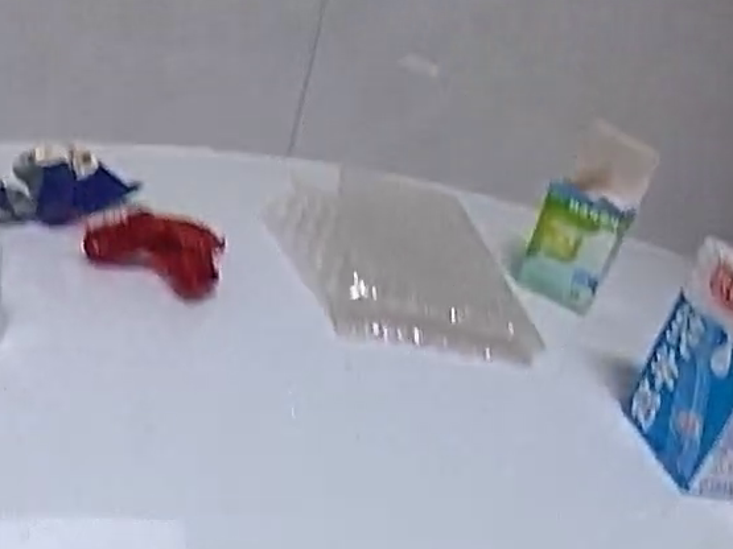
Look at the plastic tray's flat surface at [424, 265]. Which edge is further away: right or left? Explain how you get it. Normal (right, down, forward): (0.30, -0.85, -0.43)
Result: right
